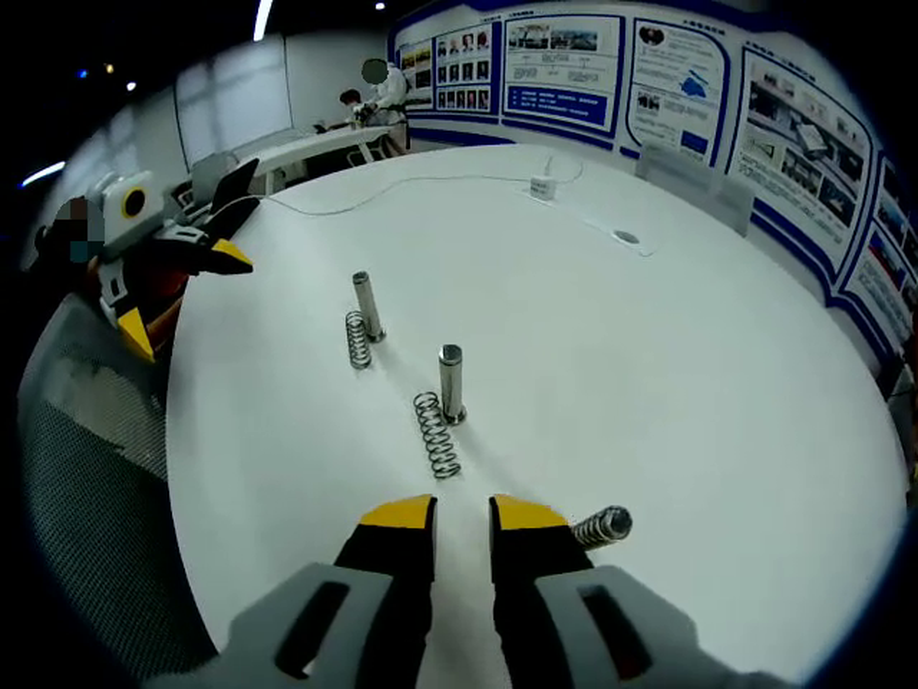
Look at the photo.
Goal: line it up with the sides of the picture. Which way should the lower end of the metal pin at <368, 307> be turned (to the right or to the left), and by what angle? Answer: turn it to the left by 15 deg
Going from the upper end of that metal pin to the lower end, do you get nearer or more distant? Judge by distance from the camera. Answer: more distant
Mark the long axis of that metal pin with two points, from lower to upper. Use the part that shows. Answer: <378, 342> and <359, 272>
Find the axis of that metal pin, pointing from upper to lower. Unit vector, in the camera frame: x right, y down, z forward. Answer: [0.01, 0.67, 0.74]
